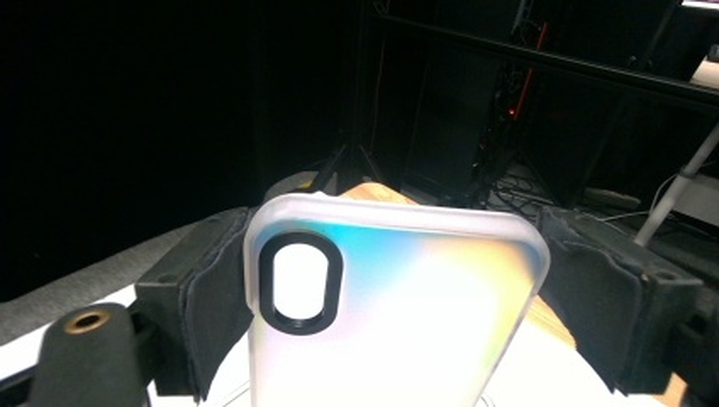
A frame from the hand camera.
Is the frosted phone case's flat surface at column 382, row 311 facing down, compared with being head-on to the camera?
yes

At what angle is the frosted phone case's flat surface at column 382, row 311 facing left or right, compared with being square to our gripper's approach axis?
right by 3 deg

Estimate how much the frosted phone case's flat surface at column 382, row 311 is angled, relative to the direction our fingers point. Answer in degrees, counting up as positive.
-8

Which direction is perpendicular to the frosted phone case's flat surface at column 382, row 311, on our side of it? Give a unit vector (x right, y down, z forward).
(0.05, 0.44, -0.89)

